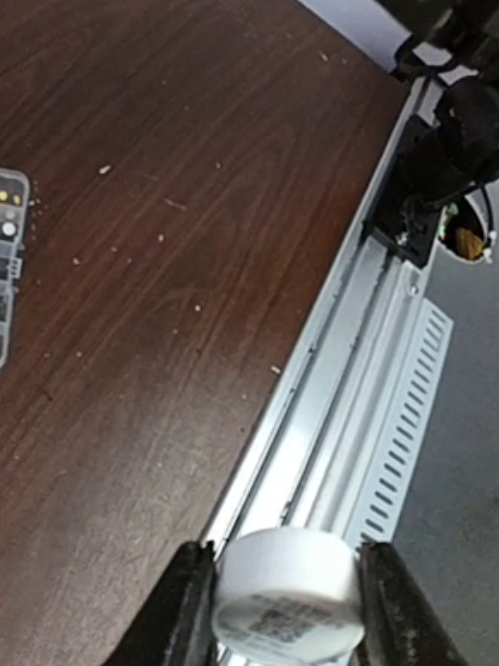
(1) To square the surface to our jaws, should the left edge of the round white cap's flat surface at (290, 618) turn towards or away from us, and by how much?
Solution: Turn it 1 deg towards us
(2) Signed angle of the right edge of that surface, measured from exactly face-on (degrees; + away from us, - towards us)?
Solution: -2
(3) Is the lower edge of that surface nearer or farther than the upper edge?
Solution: Farther
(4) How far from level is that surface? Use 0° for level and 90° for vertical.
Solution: 60 deg
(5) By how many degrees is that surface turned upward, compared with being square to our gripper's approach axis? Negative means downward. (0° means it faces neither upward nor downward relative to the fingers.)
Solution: 0
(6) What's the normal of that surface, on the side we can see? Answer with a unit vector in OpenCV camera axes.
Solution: x=-0.08, y=0.51, z=-0.86
